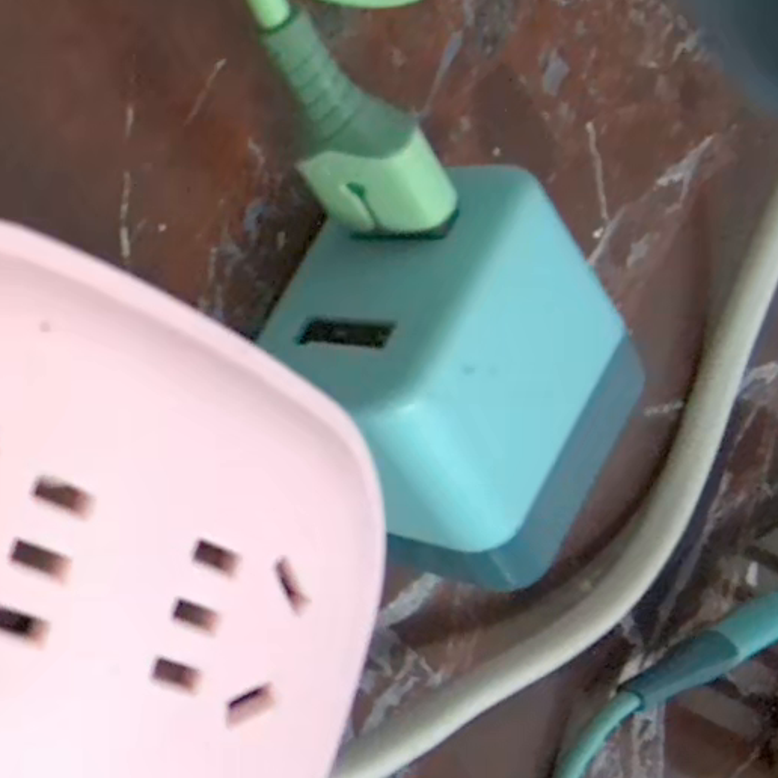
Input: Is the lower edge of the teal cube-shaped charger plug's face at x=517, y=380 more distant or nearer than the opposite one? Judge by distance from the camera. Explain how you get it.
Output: Normal (right, down, forward): (0.83, 0.13, -0.54)
Result: More distant
